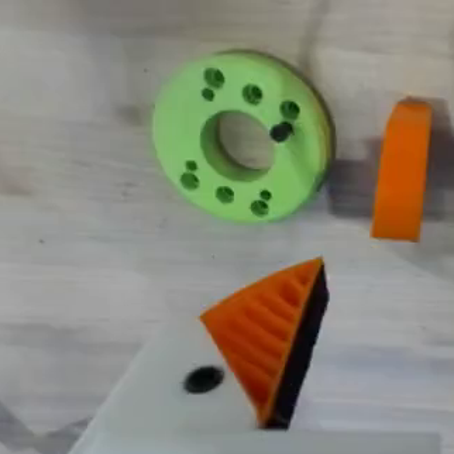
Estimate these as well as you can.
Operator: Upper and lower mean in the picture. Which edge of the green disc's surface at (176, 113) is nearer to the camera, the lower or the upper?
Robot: the upper edge
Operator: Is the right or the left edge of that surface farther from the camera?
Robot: the left edge
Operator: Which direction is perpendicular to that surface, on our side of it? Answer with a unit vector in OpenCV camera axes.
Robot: x=-0.36, y=0.40, z=-0.84
